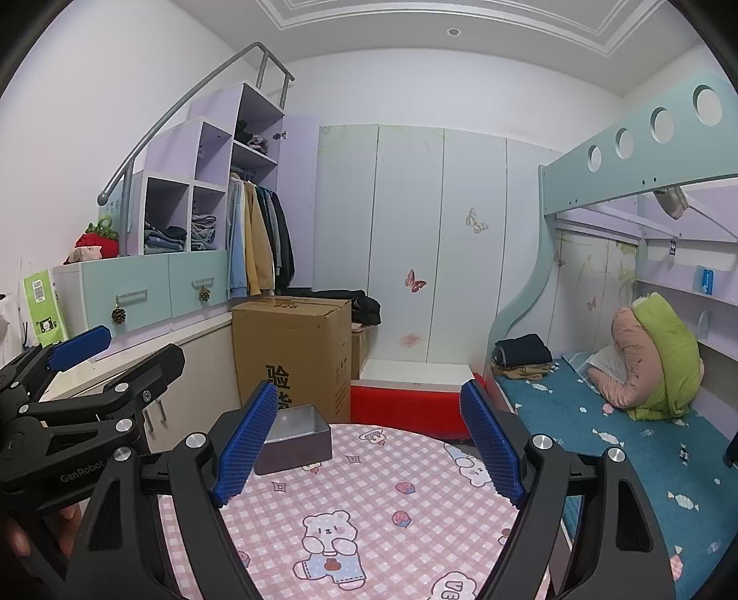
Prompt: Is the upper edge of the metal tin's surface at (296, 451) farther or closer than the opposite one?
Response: closer

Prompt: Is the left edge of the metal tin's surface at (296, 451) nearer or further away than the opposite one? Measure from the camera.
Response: nearer

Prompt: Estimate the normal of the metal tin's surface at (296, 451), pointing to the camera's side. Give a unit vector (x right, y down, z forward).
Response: (0.50, 0.15, -0.85)

